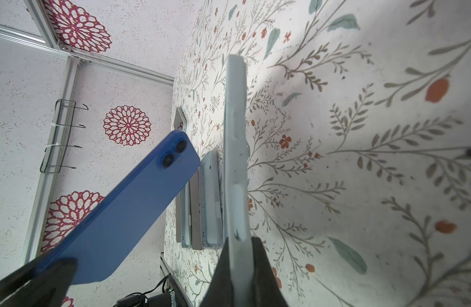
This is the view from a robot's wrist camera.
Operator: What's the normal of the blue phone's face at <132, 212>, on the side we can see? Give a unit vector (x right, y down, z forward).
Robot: x=0.81, y=0.42, z=-0.40
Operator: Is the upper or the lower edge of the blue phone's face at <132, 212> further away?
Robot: the lower edge
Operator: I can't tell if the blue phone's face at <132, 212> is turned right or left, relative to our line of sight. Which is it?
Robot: right
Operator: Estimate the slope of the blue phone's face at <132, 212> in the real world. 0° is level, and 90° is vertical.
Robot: 57 degrees
